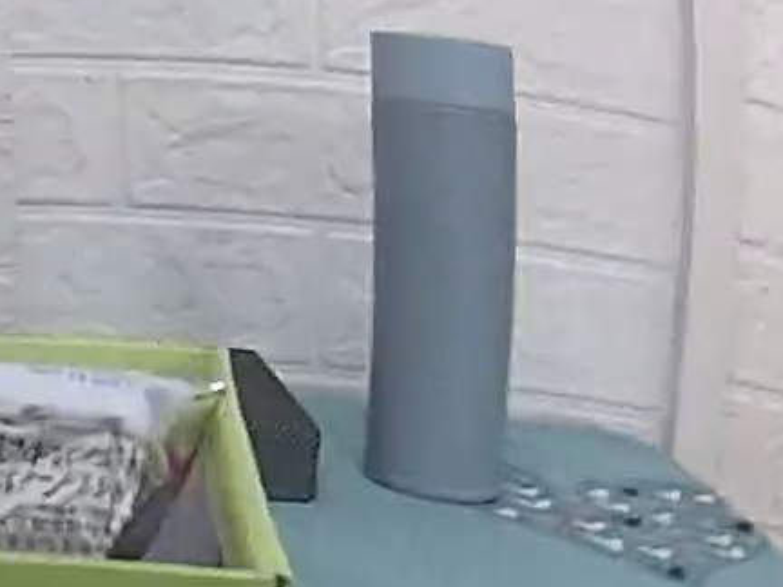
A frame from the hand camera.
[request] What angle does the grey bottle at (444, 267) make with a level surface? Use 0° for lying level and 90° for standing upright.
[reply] 87°
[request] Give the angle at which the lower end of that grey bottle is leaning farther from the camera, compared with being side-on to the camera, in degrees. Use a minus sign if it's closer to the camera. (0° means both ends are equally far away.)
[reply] 6
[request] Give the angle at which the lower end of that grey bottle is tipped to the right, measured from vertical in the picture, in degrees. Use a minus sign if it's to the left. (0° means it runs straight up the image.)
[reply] 1
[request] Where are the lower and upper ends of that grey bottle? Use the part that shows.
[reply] (439, 499) and (433, 36)
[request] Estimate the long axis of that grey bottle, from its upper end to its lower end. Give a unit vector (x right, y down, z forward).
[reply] (-0.04, 0.99, 0.12)
